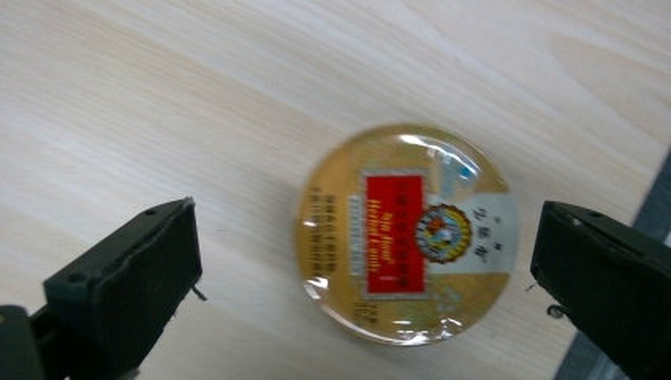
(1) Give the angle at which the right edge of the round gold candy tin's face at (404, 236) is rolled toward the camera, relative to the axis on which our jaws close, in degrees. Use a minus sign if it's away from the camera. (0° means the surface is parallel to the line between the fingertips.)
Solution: 1
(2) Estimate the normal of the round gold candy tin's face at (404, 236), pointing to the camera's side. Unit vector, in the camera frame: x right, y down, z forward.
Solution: x=-0.01, y=0.02, z=-1.00
